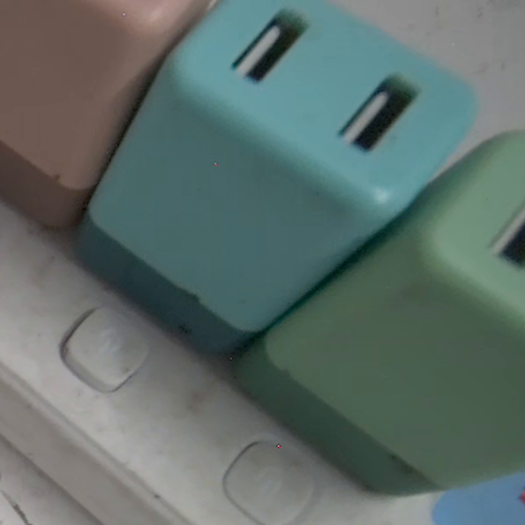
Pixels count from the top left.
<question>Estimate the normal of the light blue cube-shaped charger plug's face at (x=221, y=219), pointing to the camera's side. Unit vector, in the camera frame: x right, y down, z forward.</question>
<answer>[-0.43, 0.58, -0.70]</answer>
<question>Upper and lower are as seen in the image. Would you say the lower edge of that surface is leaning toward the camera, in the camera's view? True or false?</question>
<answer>False.</answer>
